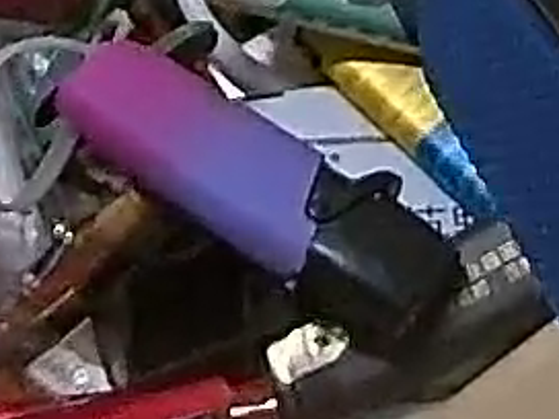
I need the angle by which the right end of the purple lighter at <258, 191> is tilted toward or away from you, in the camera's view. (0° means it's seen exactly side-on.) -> Toward me by 18°.
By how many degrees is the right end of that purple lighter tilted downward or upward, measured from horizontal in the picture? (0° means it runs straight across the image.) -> Downward by 35°.
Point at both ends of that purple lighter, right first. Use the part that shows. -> <441, 313> and <77, 62>
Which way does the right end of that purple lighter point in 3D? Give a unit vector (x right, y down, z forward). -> [0.78, 0.56, -0.28]
